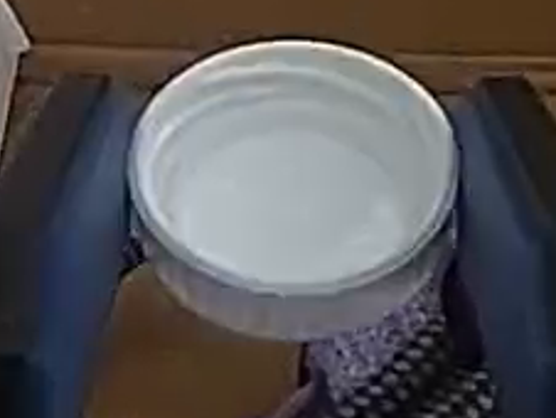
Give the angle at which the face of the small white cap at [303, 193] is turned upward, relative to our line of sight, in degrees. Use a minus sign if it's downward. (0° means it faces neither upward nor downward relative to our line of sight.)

21

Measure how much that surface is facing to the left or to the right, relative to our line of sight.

right by 3 degrees

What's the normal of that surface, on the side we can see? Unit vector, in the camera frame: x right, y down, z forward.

x=0.03, y=-0.35, z=-0.94

